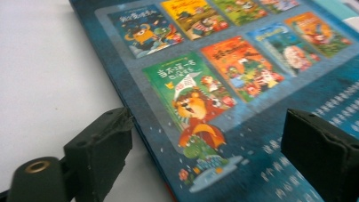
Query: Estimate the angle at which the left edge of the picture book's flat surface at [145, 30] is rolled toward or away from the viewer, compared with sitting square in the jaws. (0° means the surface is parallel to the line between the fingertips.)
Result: 8° toward.
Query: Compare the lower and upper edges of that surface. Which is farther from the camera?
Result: Upper.
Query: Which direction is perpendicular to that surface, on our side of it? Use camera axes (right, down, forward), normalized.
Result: x=0.10, y=-0.53, z=-0.84
